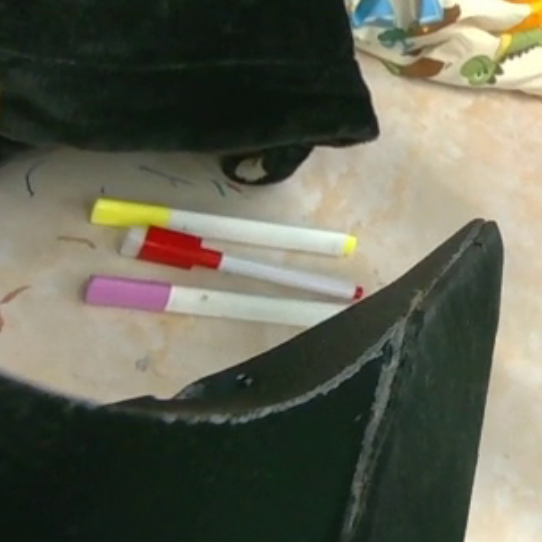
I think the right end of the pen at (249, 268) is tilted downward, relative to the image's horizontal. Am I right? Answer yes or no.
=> Yes
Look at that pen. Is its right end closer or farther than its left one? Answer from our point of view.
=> Farther
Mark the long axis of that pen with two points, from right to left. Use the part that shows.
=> (362, 294) and (123, 238)
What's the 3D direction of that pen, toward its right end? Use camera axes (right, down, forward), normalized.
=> [0.93, 0.27, 0.24]
